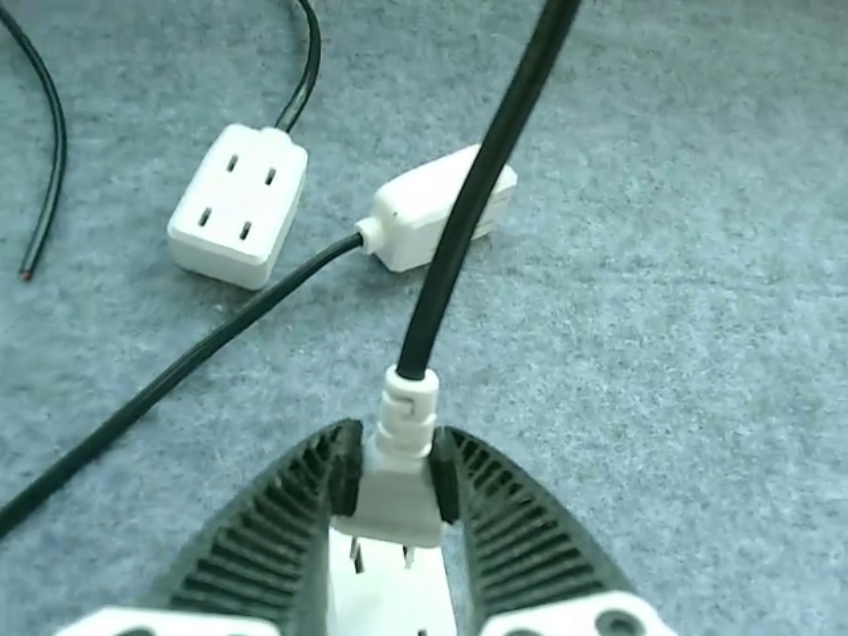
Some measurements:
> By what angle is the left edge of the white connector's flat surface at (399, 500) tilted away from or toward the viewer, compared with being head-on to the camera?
away by 6 degrees
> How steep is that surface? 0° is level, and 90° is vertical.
41 degrees
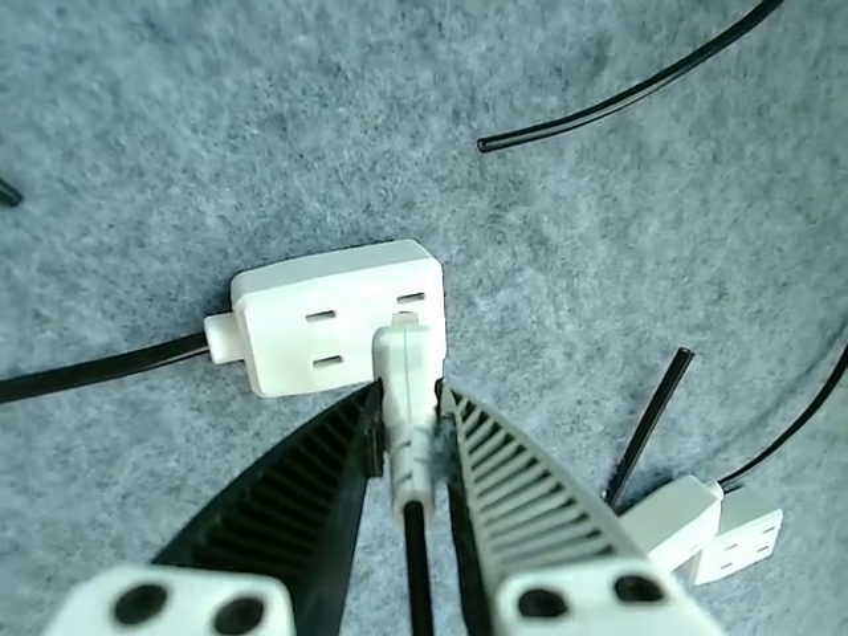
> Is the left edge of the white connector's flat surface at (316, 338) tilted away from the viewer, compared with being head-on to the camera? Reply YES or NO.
NO
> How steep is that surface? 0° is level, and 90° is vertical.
2 degrees
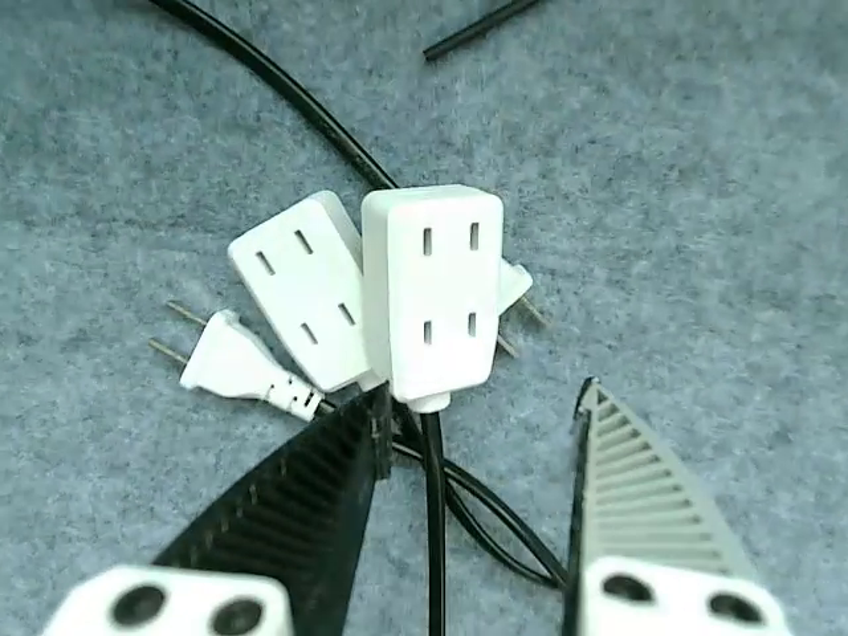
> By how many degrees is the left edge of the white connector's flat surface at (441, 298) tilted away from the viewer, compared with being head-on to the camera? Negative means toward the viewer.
-16
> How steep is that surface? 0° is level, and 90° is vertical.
16 degrees
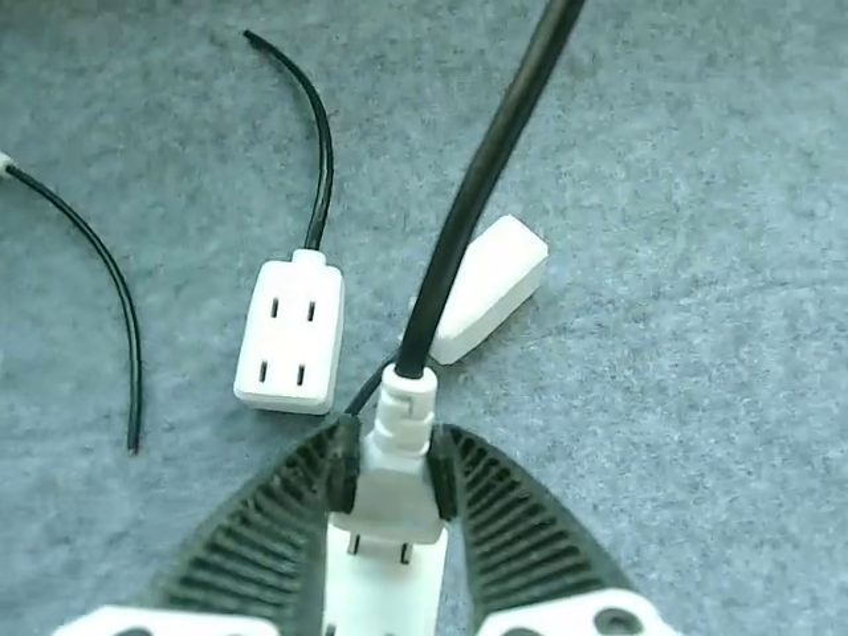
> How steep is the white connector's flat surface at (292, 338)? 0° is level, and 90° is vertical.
2 degrees
